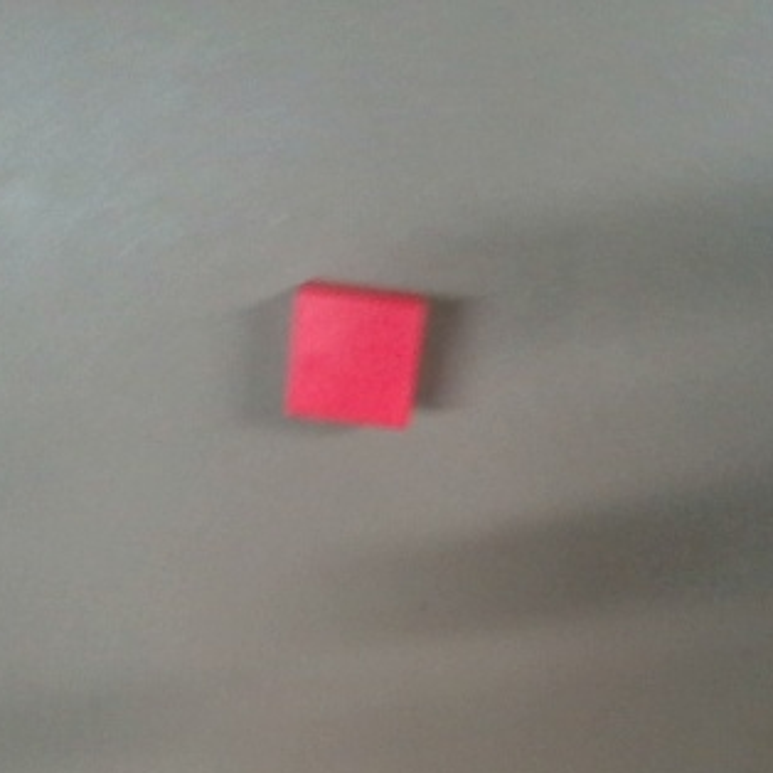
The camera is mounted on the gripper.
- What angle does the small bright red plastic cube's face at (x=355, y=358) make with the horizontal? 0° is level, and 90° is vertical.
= 6 degrees
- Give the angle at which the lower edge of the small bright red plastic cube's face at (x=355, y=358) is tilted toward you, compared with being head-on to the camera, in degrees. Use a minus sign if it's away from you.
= -7
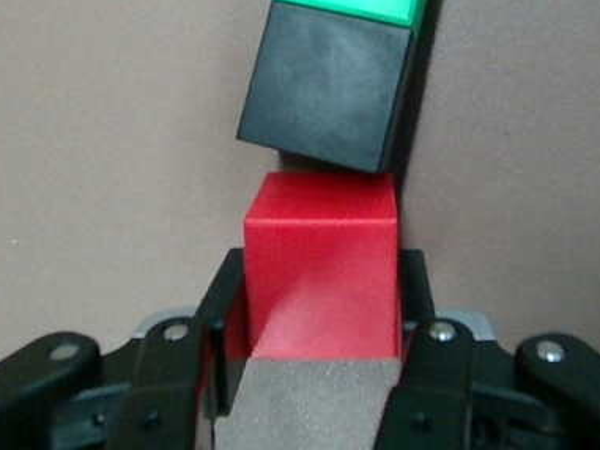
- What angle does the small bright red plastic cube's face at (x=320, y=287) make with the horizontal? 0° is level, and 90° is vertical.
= 13 degrees
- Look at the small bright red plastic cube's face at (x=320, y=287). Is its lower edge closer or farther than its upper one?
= Farther
